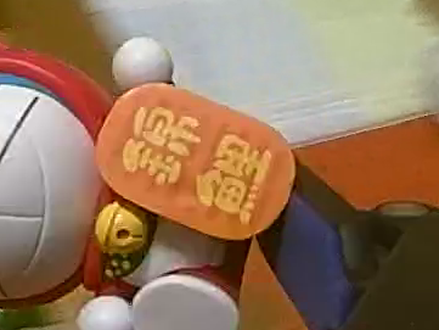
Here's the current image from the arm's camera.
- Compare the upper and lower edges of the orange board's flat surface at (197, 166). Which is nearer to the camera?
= Lower.
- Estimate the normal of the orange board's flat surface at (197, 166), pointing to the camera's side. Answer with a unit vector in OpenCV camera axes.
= [-0.03, -0.16, -0.99]
